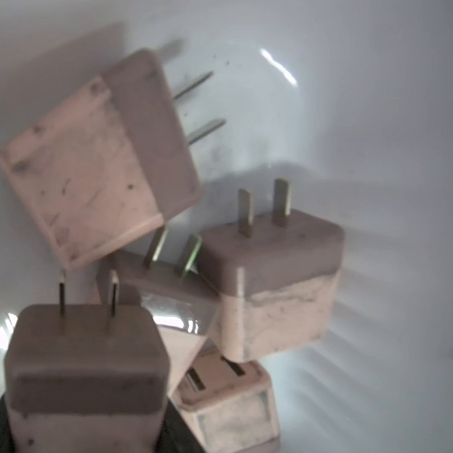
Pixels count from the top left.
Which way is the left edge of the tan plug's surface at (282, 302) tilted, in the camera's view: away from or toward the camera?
toward
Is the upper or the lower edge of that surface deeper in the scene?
lower
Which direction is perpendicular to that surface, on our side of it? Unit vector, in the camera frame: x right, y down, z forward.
(0.51, 0.34, -0.79)
